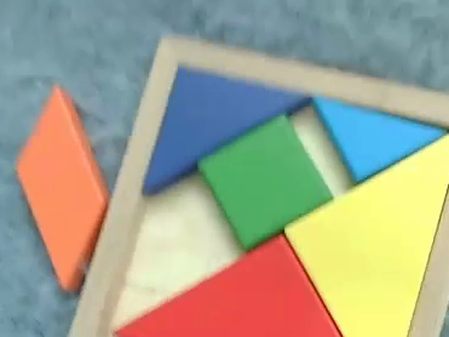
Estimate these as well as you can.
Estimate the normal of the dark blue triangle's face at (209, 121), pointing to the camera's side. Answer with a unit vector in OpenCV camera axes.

(-0.28, -0.30, -0.91)

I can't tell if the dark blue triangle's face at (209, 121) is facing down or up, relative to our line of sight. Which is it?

up

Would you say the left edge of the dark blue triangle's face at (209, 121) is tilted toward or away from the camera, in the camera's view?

away from the camera

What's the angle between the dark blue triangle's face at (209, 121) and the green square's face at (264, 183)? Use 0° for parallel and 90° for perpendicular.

1 degree

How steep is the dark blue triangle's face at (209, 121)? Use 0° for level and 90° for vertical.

0 degrees

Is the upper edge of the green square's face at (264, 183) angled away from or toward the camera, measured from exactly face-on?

away from the camera

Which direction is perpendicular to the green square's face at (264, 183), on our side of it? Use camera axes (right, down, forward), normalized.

(-0.27, -0.31, -0.91)

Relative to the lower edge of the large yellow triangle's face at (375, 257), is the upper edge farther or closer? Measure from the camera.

farther

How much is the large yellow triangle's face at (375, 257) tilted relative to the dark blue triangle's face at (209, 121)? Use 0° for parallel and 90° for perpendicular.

1 degree

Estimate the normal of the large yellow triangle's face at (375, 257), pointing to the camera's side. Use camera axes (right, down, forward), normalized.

(-0.26, -0.29, -0.92)

